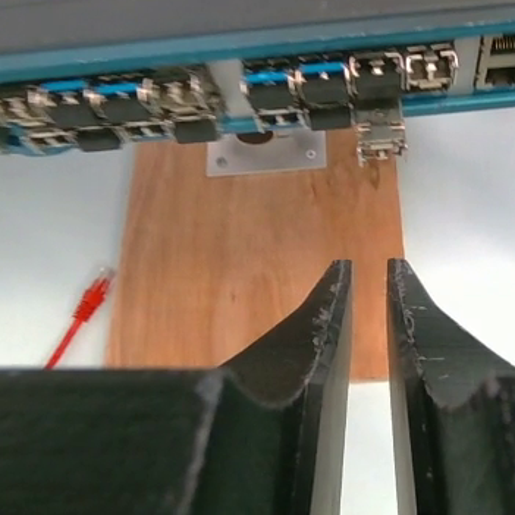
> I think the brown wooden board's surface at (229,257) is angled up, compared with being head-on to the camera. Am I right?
yes
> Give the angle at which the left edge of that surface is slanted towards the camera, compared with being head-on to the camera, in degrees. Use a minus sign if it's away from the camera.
-14
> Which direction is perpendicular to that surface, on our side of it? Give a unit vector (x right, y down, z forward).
[-0.19, -0.36, -0.91]
